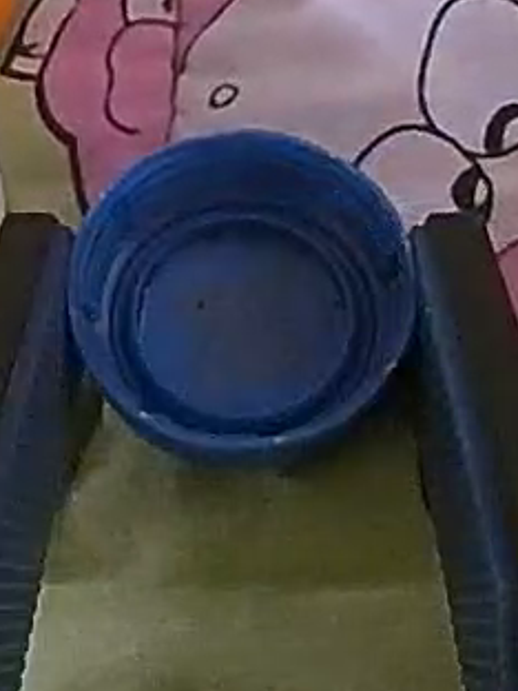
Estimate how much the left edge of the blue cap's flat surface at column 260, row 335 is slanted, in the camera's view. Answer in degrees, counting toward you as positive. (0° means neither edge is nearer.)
-9

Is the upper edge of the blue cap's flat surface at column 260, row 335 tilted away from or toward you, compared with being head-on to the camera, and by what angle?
8 degrees away

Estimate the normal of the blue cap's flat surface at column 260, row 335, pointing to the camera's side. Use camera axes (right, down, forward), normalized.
[-0.15, -0.13, -0.98]

